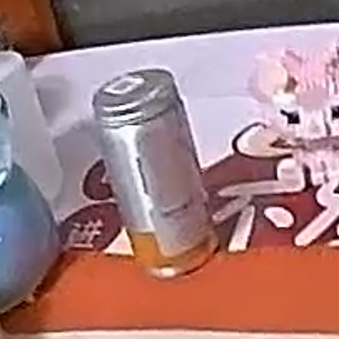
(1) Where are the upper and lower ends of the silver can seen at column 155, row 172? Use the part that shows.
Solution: column 132, row 71 and column 182, row 273
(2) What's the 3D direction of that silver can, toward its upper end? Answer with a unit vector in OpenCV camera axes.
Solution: x=-0.24, y=-0.89, z=-0.39
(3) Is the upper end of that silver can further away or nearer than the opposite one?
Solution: nearer
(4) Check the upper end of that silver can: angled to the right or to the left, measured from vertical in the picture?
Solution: left
